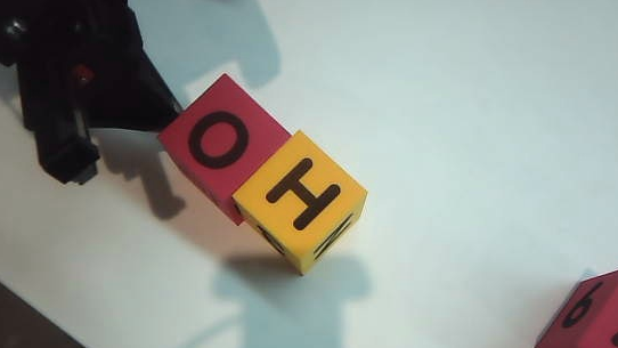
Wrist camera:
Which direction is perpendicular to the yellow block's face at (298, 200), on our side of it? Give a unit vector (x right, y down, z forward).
[-0.07, -0.33, -0.94]

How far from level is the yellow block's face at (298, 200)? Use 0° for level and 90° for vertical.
4 degrees

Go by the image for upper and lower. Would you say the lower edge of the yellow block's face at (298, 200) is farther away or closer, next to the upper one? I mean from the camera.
Closer

